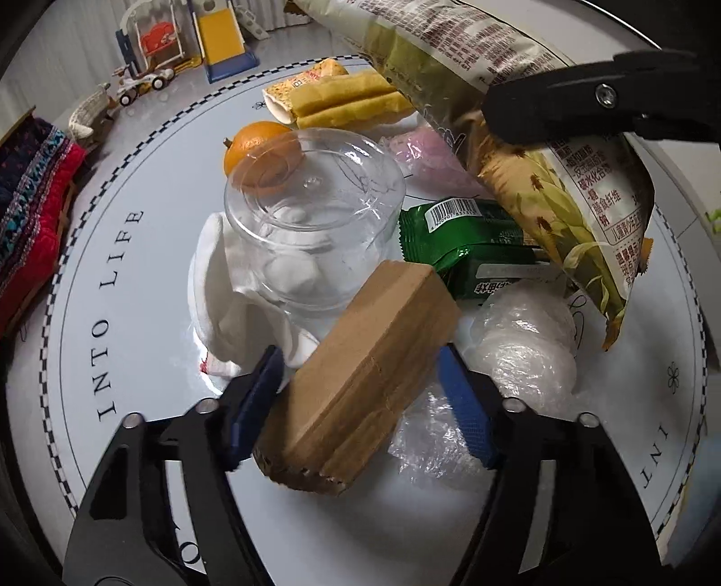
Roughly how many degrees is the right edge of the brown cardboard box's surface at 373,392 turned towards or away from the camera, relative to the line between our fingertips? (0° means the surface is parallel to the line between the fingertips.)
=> 36° away
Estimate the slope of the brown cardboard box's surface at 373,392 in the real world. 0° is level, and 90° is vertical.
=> 44°
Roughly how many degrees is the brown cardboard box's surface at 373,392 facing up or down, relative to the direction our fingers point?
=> 13° up
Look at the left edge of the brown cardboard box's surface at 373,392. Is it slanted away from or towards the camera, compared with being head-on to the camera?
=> towards
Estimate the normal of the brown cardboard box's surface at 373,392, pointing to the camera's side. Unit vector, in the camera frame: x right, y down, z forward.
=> x=0.59, y=0.05, z=-0.81
